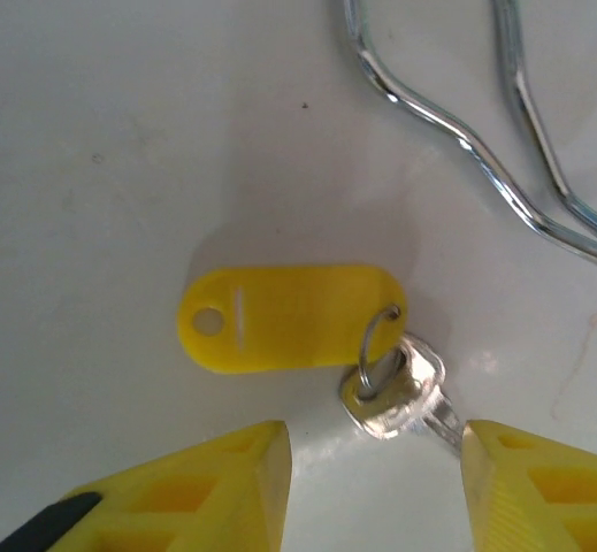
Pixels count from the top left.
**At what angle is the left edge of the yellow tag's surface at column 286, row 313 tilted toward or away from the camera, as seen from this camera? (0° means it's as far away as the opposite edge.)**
7° toward the camera

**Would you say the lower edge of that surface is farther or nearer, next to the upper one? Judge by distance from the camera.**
farther

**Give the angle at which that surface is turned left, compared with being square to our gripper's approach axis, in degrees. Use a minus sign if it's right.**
-18

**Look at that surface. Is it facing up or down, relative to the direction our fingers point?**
up

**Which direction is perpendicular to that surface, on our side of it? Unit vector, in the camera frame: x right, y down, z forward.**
(0.14, 0.15, -0.98)

